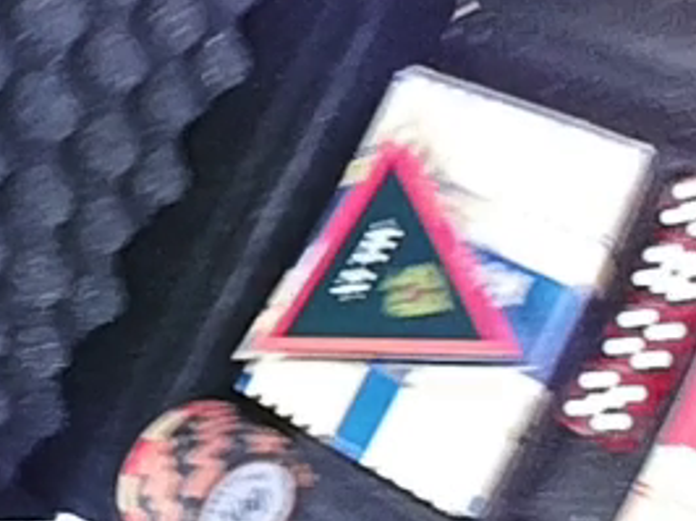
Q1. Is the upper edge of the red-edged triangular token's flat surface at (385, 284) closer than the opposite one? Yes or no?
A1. no

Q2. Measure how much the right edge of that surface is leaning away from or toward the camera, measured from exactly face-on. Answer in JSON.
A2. {"direction": "toward", "degrees": 19}

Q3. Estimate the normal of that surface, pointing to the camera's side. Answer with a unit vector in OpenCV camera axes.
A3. x=-0.36, y=-0.28, z=-0.89

